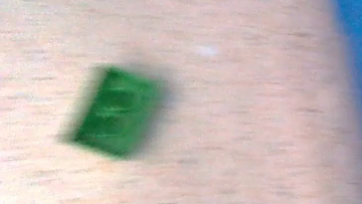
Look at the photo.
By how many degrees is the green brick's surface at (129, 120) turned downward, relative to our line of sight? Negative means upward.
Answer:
-5
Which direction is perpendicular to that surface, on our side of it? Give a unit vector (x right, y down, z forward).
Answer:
(-0.01, -0.12, -0.99)
